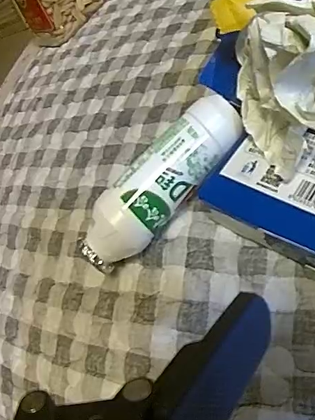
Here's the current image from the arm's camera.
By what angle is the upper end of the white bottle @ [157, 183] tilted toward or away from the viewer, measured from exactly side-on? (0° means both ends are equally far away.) 0 deg.
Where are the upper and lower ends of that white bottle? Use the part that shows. [234, 107] and [89, 264]
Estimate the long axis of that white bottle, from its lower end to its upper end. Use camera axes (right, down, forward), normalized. [0.70, -0.71, -0.05]
